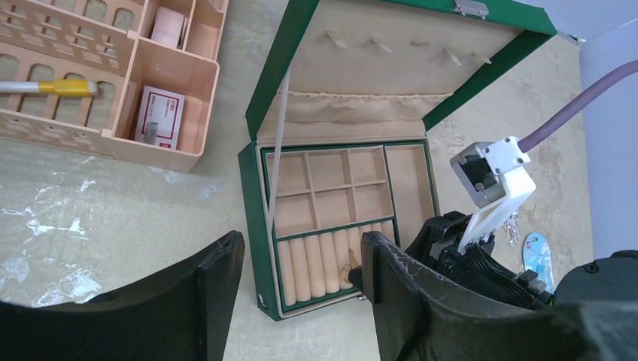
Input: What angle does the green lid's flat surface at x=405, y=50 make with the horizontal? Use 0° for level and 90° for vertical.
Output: 74°
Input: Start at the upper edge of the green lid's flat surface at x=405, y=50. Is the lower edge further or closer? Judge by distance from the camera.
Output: further
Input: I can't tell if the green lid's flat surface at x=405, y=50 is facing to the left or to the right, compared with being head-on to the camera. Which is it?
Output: right
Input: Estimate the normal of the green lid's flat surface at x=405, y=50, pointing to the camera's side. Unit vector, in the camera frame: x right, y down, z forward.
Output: [0.27, 0.92, -0.30]
